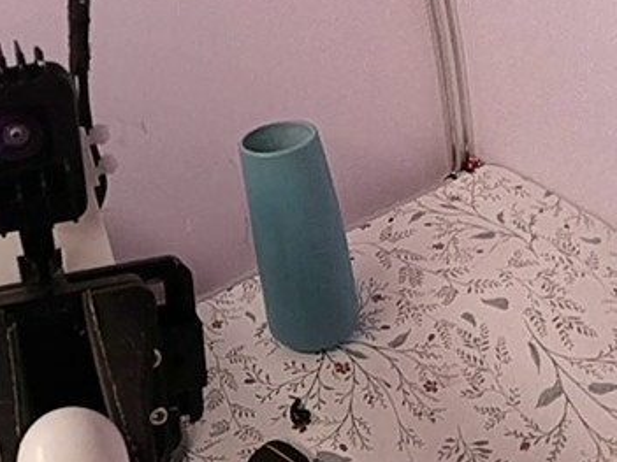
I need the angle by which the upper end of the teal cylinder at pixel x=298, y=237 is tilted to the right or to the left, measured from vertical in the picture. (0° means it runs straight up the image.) 10 degrees left
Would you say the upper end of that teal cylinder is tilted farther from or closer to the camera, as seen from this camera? closer
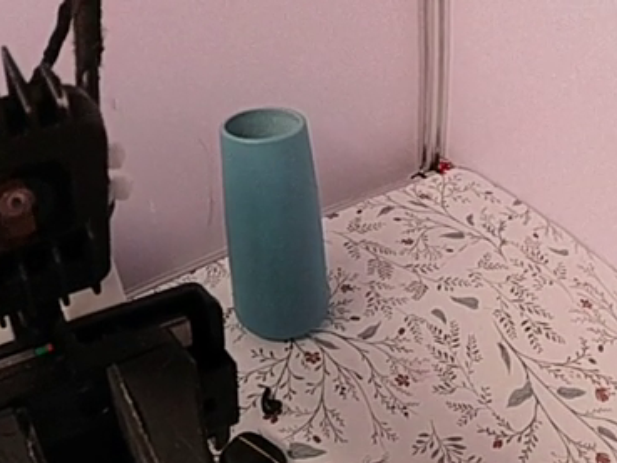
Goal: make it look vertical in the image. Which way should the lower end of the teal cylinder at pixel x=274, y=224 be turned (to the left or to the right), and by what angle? turn it 6 degrees left
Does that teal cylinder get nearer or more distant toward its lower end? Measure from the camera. more distant
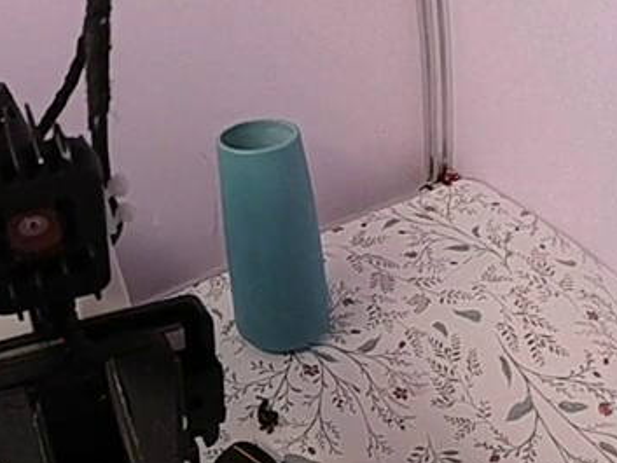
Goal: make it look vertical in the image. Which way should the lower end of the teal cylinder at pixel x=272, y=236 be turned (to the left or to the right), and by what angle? turn it 8 degrees left
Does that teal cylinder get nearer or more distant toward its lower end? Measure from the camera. more distant
